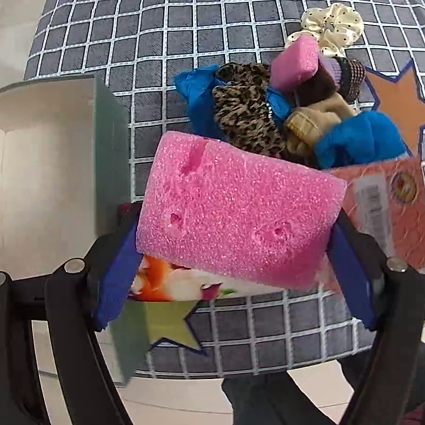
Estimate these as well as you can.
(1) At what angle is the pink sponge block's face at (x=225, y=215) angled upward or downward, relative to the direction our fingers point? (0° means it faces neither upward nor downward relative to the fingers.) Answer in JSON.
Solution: {"direction": "up", "degrees": 22}
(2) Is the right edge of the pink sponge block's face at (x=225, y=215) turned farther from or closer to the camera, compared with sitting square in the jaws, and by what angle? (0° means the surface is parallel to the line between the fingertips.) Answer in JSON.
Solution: {"direction": "farther", "degrees": 4}
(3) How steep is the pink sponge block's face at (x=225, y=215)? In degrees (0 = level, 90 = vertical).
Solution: 11°
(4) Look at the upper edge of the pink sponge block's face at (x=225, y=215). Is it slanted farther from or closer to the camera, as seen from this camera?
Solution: closer
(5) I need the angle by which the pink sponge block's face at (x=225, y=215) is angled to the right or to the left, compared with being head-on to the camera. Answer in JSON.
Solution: {"direction": "right", "degrees": 3}
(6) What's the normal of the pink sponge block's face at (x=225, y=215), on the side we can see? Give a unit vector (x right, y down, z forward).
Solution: x=0.00, y=0.16, z=-0.99
